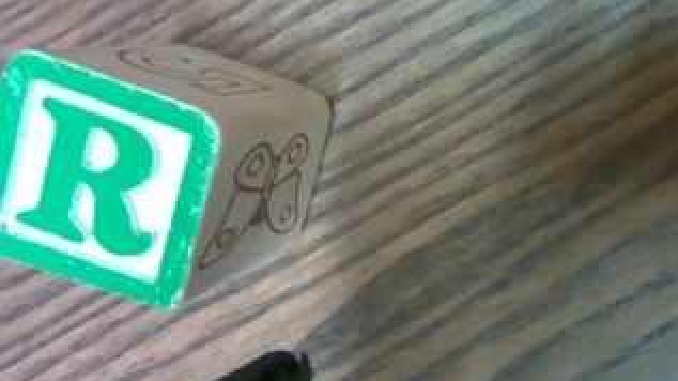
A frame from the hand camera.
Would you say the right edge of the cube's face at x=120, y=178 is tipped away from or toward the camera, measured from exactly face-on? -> Toward
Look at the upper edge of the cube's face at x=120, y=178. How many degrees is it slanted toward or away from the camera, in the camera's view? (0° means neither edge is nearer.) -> 13 deg toward
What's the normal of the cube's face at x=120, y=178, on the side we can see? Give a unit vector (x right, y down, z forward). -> x=-0.44, y=0.20, z=-0.87
